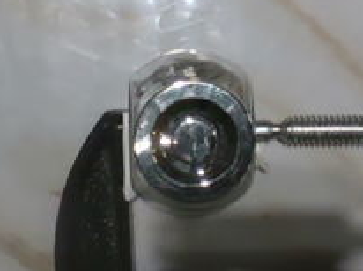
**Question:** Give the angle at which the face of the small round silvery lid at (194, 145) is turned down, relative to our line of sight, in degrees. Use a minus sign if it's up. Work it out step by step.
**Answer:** Normal (right, down, forward): (-0.05, 0.06, -1.00)
Result: 4

